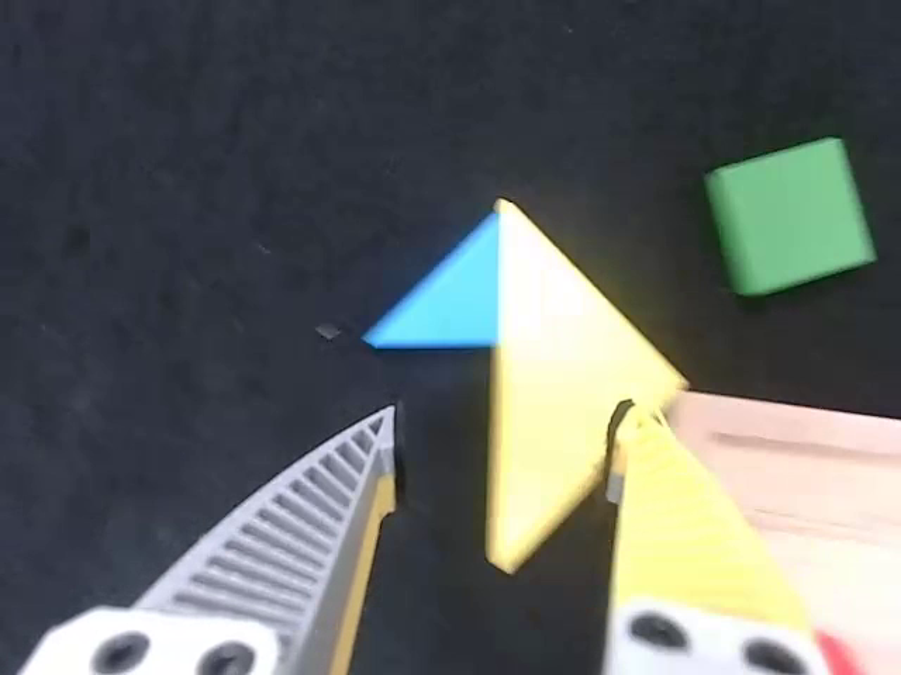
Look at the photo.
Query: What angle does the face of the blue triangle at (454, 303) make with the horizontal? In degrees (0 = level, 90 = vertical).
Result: 3 degrees.
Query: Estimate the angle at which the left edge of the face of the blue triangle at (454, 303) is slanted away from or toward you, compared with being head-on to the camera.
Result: Toward by 5 degrees.
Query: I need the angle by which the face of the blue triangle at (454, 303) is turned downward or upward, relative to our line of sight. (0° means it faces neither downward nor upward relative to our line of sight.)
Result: Up by 5 degrees.
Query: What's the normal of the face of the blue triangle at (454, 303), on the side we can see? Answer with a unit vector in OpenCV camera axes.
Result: (0.08, -0.04, -1.00)
